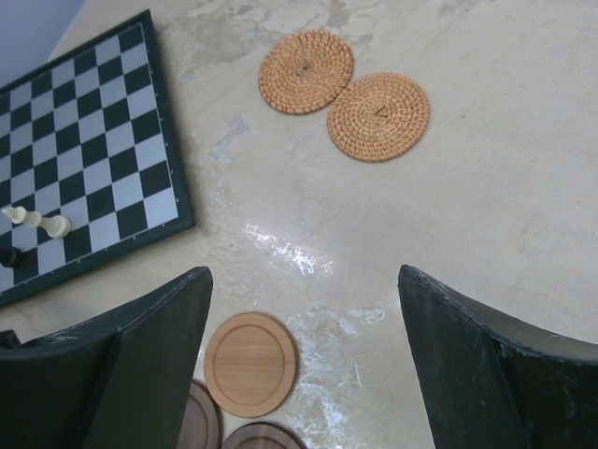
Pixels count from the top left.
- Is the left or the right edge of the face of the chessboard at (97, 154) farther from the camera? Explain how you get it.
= Normal (right, down, forward): (-0.28, -0.28, -0.92)
Result: Left
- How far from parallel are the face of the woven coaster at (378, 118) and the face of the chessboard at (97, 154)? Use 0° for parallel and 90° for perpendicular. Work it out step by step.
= Normal (right, down, forward): (-0.27, -0.30, -0.92)
Other normal: (-0.28, -0.28, -0.92)
Result: 1°
